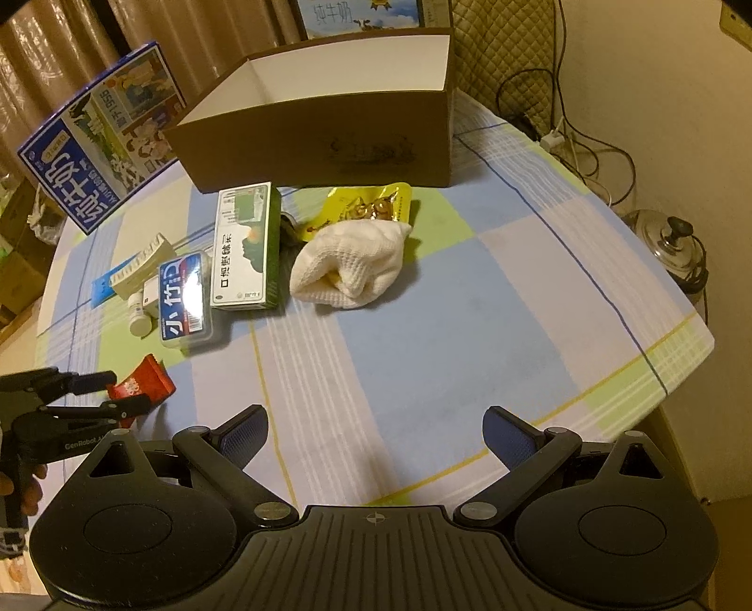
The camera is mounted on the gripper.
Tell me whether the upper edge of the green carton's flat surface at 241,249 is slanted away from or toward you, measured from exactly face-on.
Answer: away
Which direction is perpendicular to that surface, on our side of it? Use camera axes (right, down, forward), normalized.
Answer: [-0.07, -0.13, -0.99]
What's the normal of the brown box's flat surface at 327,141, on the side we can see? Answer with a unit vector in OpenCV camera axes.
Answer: [-0.20, 0.87, -0.46]
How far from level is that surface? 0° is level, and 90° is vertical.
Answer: 88°
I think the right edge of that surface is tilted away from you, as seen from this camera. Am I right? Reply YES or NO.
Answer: NO
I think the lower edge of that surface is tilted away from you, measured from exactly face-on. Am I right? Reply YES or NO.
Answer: YES
